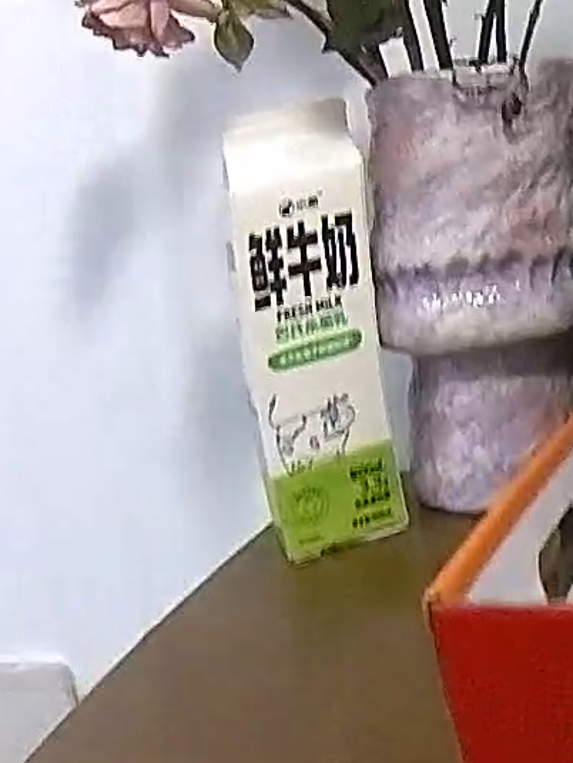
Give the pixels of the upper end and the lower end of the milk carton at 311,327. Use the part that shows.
295,104 and 348,549
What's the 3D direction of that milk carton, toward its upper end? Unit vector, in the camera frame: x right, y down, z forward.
[-0.20, -0.97, -0.15]
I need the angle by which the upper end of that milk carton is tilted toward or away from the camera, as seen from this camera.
Toward by 6°.
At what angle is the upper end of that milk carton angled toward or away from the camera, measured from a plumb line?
Away by 2°.
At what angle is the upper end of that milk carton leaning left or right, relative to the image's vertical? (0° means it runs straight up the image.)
Left by 7°.
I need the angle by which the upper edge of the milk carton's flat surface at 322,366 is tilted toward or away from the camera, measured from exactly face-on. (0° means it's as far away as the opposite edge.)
Toward by 7°.
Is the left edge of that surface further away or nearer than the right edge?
Nearer.
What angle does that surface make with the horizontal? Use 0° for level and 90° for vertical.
89°.
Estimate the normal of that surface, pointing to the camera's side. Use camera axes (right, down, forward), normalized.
[0.13, 0.14, -0.98]
